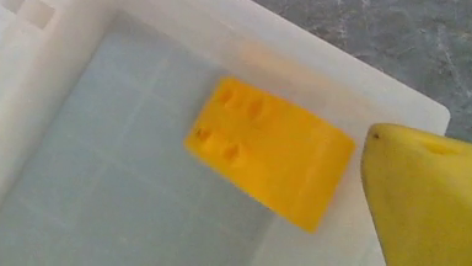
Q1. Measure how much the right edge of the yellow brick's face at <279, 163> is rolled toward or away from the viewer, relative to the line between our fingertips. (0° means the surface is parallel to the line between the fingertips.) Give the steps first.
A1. Normal (right, down, forward): (-0.36, -0.10, -0.93)
Line between the fingertips: (0.99, -0.02, 0.14)
Result: Toward the viewer by 29 deg.

